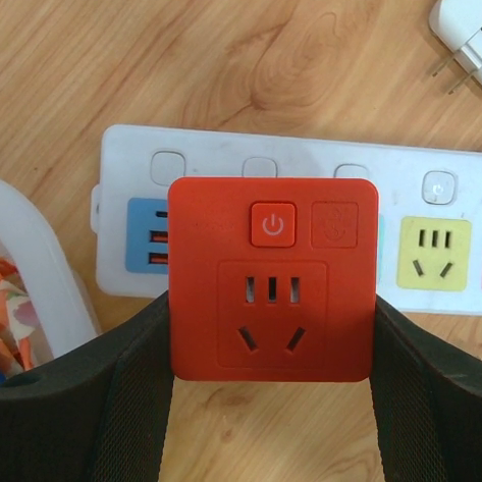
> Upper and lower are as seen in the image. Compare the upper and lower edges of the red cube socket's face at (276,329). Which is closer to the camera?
upper
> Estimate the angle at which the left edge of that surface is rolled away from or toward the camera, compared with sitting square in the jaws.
0°
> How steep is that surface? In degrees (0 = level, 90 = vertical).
4°
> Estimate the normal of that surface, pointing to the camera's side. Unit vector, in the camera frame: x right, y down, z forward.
[-0.09, 0.11, -0.99]
